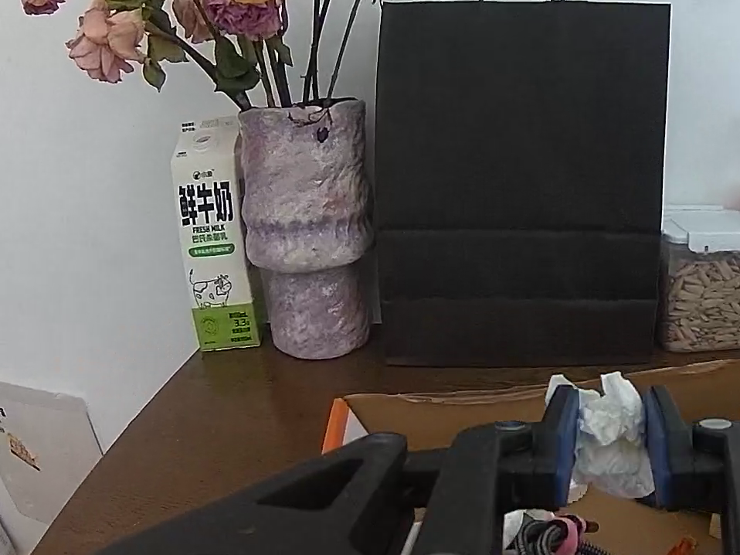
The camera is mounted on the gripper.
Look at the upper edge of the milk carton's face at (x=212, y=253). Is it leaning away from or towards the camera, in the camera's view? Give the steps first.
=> Normal (right, down, forward): x=0.02, y=0.30, z=-0.95
Result: Towards the camera
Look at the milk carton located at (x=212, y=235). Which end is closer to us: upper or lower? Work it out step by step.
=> Ends: upper (x=202, y=119); lower (x=231, y=350)
Axis, lower to upper (right, down, forward): x=-0.09, y=-0.95, z=-0.29
Result: The upper end
